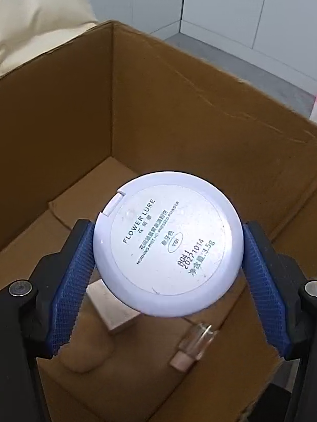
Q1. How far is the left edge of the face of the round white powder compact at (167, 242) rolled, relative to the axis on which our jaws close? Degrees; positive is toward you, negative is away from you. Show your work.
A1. Normal (right, down, forward): x=-0.05, y=-0.31, z=-0.95
Line between the fingertips: x=1.00, y=0.01, z=-0.01
Result: -2

